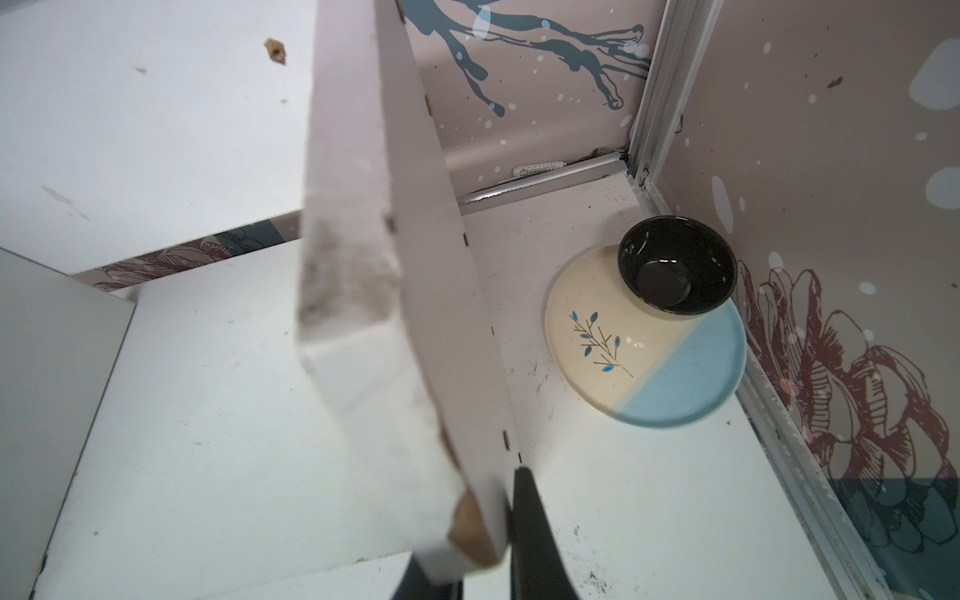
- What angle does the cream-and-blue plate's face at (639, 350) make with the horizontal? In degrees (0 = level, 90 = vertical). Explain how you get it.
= Normal (right, down, forward): [-0.16, -0.42, -0.89]
Up: [-0.15, -0.40, -0.90]
Result: 1 deg
